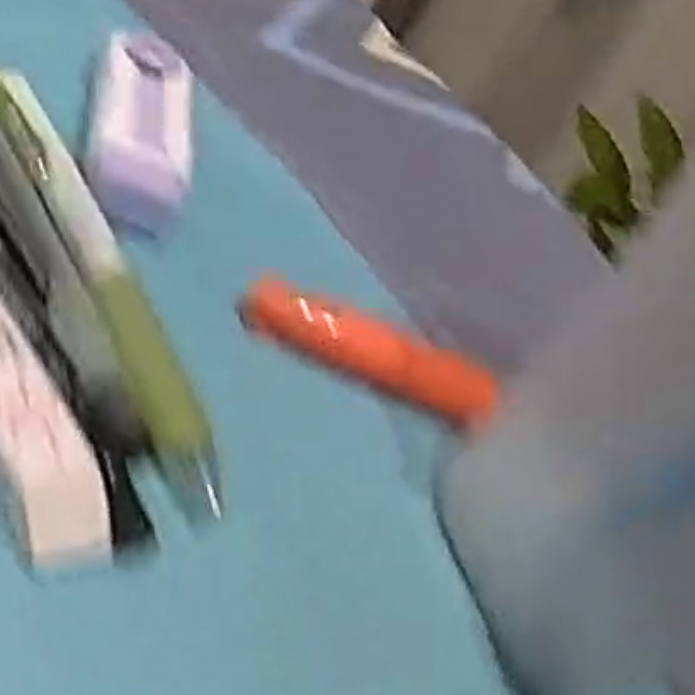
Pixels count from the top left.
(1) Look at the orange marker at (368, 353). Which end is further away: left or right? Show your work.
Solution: Ends: left (239, 298); right (495, 412)
Axis, right to left (right, down, forward): x=-0.87, y=-0.34, z=-0.35
Result: the right end
